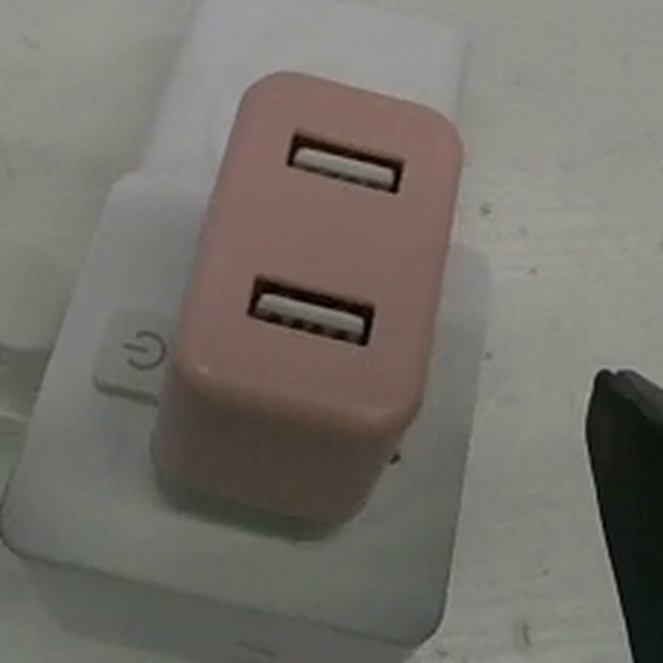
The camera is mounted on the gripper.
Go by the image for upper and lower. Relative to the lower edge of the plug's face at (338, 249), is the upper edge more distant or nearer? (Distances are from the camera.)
more distant
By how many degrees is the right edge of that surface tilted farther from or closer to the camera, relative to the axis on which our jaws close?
farther by 8°
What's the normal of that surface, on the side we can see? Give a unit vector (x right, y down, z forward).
(0.14, -0.34, -0.93)
